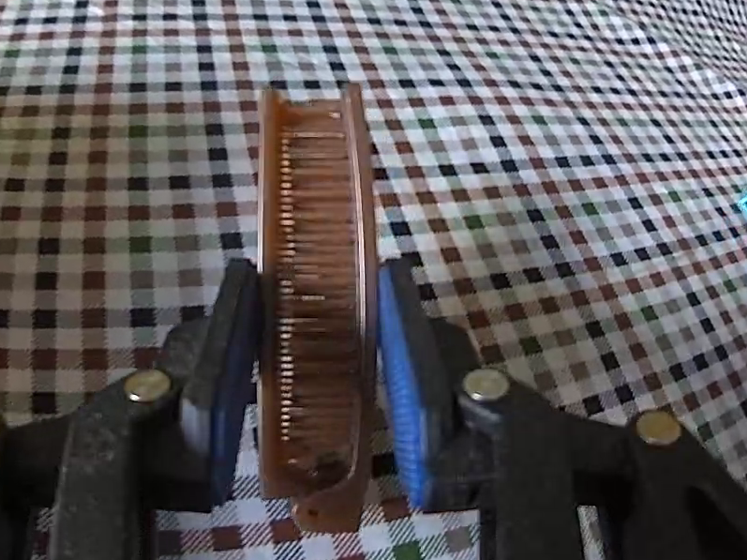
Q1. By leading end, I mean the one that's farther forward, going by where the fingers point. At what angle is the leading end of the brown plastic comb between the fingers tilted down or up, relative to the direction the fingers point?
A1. up by 57 deg

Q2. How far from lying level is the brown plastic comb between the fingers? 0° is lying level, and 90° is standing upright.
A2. 28 deg

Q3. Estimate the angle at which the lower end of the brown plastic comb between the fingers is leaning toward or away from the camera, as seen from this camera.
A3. 0 deg

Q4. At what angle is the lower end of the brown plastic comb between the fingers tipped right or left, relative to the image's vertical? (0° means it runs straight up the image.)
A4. right by 1 deg

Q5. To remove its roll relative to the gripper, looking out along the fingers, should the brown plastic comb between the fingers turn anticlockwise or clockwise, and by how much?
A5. turn it clockwise by 2 deg

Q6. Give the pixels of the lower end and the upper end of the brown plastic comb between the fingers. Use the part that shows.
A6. (320, 531) and (310, 85)

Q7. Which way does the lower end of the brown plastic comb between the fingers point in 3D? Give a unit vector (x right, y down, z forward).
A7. x=0.04, y=1.00, z=-0.05

